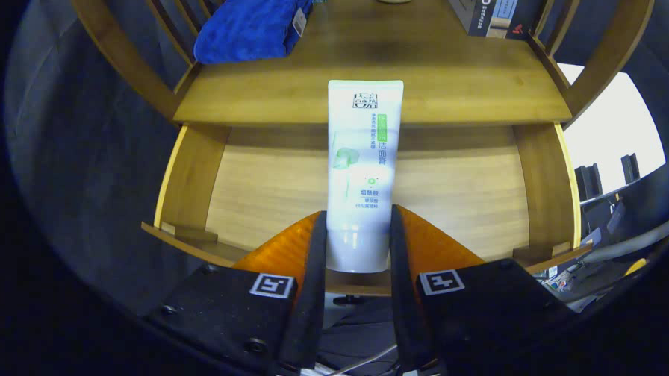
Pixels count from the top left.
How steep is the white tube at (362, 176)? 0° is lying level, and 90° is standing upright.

21°

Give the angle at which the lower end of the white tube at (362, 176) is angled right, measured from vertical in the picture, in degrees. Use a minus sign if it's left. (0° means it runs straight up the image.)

-6

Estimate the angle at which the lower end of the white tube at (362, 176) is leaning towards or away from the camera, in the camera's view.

6° away from the camera

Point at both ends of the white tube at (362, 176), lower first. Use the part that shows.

(351, 272) and (371, 78)

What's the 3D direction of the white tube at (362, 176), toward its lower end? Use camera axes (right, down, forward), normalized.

[-0.09, 0.99, 0.15]

